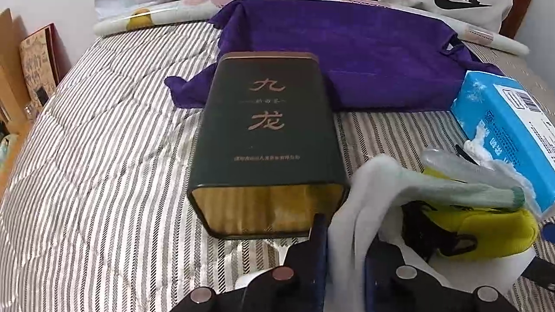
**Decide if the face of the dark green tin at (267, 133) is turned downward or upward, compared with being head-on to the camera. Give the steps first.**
Normal (right, down, forward): x=-0.01, y=-0.63, z=-0.78
Result: Upward

